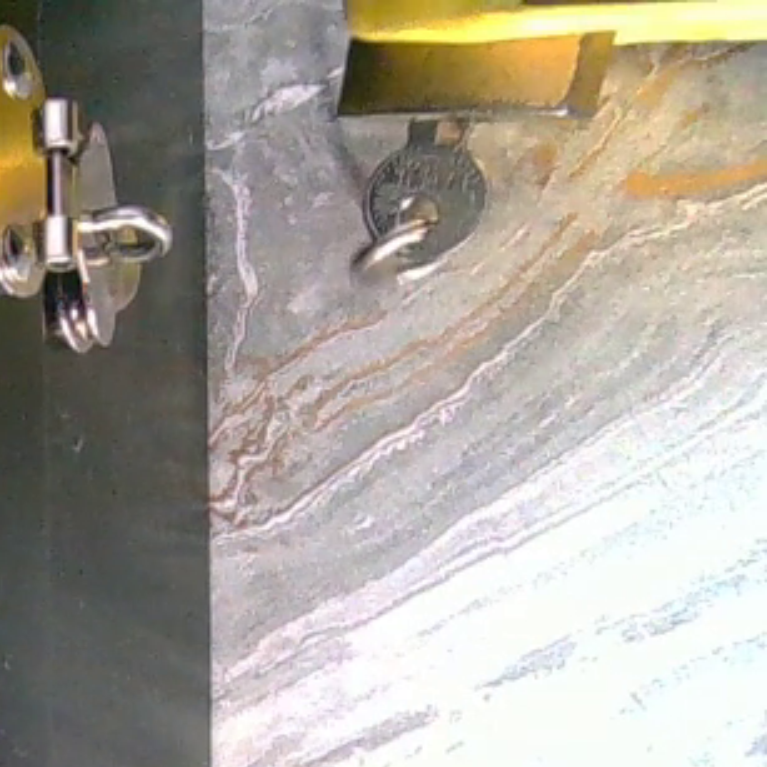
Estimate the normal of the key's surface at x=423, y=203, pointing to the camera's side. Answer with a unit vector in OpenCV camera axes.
[-0.08, -0.09, -0.99]
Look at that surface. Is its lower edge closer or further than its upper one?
closer
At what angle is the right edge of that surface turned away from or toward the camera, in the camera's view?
toward by 4 degrees
